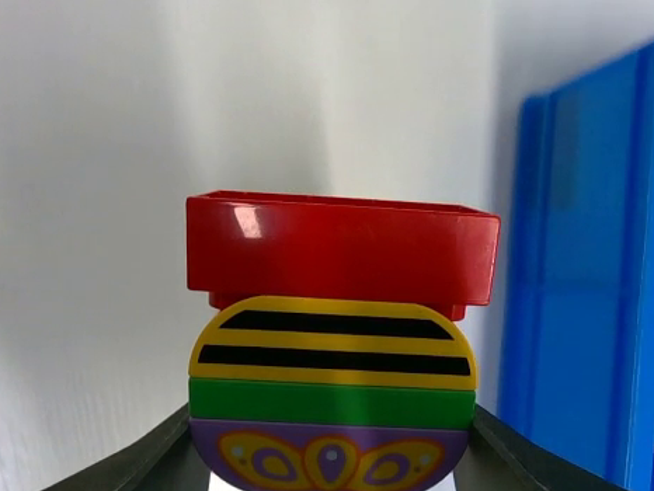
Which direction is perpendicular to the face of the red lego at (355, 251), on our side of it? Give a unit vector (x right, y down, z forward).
[-0.02, 0.15, -0.99]
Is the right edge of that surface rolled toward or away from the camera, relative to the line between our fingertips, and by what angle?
0 degrees
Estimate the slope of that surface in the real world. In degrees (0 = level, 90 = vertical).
19 degrees
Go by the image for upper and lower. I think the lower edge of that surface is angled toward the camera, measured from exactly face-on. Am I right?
no
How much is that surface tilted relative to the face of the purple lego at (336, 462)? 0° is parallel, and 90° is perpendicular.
2 degrees
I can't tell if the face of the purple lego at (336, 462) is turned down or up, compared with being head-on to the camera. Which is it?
down
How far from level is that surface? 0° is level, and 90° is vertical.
20 degrees
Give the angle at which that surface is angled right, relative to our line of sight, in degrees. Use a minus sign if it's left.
1
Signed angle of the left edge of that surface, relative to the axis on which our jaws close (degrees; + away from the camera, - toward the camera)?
-1
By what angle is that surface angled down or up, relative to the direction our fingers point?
up by 30 degrees
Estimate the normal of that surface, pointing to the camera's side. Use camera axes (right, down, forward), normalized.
[-0.01, 0.18, -0.98]
